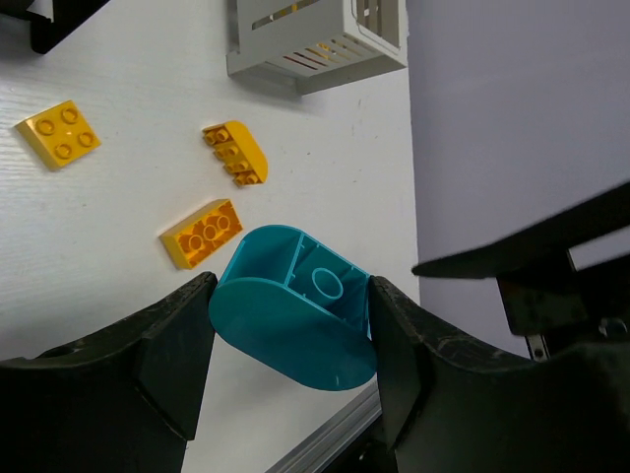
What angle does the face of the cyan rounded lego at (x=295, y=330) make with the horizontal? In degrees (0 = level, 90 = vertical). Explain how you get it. Normal (right, down, forward): x=-0.11, y=0.54, z=-0.83
Up: x=0.78, y=0.01, z=-0.62
Result: 64 degrees
